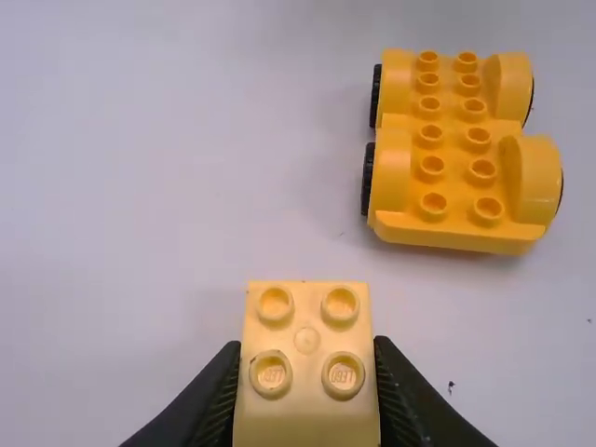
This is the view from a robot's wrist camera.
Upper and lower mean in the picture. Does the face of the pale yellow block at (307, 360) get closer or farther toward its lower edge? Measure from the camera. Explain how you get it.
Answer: Normal (right, down, forward): x=-0.07, y=-0.54, z=-0.84
Result: closer
